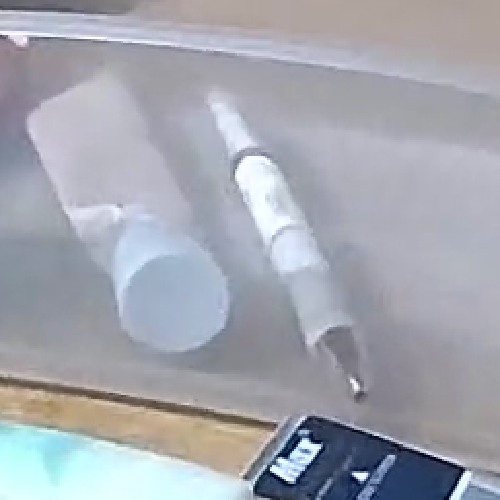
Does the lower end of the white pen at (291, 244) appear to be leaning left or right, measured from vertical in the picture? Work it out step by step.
Ends: lower (361, 399); upper (214, 92)
Result: Right.
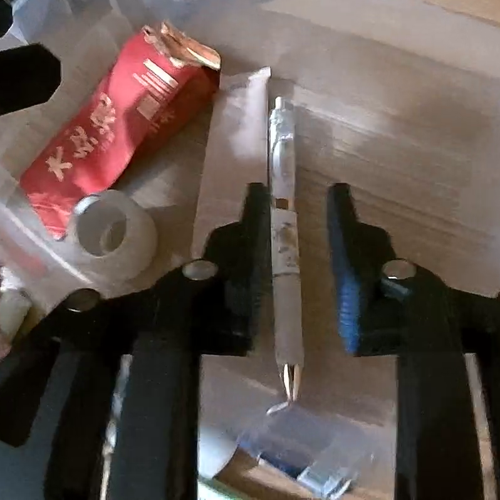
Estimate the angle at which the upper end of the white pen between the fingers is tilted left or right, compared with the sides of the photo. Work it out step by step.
Ends: upper (279, 97); lower (293, 401)
Result: 3 degrees left.
